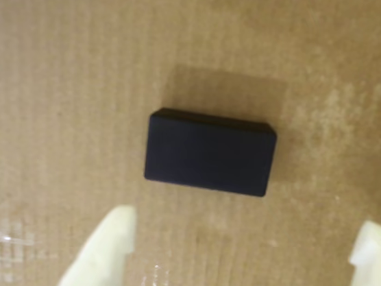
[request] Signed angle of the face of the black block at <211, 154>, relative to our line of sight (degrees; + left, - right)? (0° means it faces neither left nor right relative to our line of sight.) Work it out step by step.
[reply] Normal (right, down, forward): x=-0.03, y=0.27, z=-0.96
Result: 0
